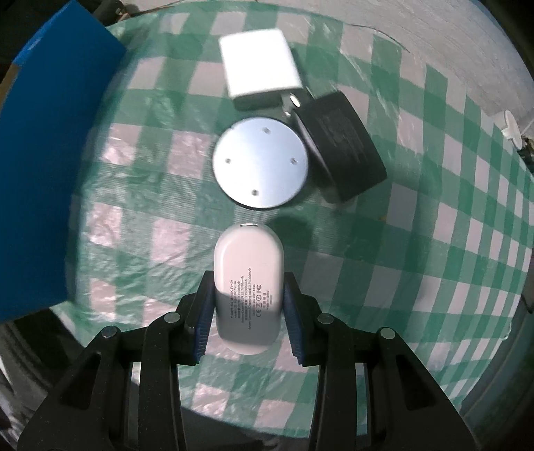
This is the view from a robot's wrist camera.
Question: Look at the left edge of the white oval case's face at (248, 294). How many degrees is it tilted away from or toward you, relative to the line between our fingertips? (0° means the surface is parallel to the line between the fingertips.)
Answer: 4° away from me

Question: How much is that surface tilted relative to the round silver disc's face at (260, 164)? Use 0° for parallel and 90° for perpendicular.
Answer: 4°

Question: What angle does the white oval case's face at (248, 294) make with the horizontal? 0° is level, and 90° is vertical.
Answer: 6°

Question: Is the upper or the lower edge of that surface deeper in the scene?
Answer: the lower edge

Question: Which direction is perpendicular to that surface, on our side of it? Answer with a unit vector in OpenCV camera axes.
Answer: [0.01, 0.16, -0.99]

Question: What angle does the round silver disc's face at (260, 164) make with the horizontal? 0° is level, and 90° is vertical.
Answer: 2°

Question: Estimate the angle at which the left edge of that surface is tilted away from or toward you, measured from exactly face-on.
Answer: 0°

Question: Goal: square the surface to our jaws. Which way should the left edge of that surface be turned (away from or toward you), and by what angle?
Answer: turn it 3° toward me

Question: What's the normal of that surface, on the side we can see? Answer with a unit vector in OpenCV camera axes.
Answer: [0.04, 0.09, -1.00]

